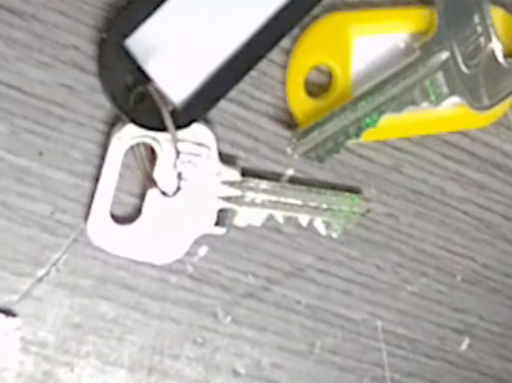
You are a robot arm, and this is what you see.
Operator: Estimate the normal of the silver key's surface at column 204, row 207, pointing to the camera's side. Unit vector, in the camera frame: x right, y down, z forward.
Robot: x=0.42, y=0.43, z=-0.80
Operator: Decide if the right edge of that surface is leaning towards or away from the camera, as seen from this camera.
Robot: away from the camera
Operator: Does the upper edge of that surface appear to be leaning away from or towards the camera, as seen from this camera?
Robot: towards the camera
